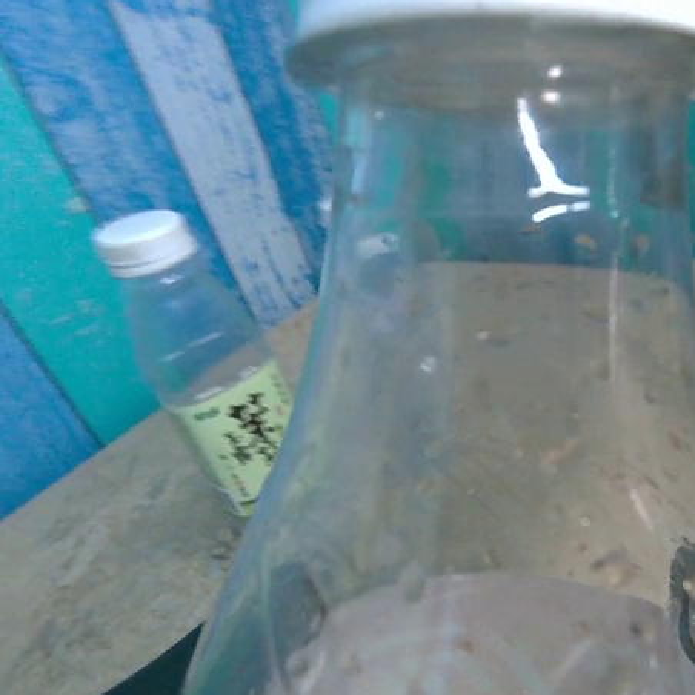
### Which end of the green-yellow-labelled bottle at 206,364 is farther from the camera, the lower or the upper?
Lower

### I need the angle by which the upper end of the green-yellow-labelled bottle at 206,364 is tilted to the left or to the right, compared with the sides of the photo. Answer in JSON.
{"direction": "left", "degrees": 25}

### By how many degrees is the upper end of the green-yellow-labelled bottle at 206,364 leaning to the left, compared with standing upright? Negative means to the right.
-3

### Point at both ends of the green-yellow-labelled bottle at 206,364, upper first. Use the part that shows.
137,213 and 270,504

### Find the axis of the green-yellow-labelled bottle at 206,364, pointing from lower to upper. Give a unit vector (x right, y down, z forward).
x=-0.30, y=-0.90, z=-0.31

